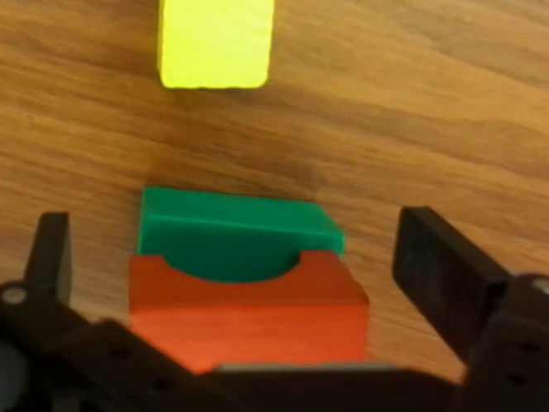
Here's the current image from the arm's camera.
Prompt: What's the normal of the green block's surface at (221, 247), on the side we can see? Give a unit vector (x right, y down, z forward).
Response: (0.20, 0.21, -0.96)

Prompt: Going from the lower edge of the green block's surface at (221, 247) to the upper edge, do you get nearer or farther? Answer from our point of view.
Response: nearer

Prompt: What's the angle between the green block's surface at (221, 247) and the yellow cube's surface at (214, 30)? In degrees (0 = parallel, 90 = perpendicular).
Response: 8 degrees

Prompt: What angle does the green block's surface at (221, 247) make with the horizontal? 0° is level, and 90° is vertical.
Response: 8 degrees

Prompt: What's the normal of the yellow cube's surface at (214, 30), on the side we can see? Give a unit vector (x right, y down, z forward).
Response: (0.22, 0.34, -0.91)

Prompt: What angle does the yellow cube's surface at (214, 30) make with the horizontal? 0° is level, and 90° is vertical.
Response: 1 degree

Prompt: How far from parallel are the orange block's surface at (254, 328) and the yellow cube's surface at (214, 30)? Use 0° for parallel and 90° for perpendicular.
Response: 5 degrees

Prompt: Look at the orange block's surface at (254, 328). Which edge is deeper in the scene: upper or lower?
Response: the lower edge

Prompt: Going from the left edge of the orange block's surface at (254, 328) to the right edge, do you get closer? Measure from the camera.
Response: no

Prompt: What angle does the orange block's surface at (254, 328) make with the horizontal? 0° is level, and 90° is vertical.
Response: 5 degrees

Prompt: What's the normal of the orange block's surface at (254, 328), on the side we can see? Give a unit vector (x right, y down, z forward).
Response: (0.27, 0.27, -0.92)

